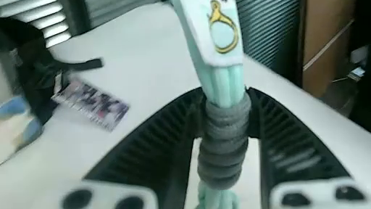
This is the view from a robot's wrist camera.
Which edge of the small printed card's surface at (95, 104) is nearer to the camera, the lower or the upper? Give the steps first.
Normal (right, down, forward): [0.28, -0.47, -0.84]
Result: Lower.
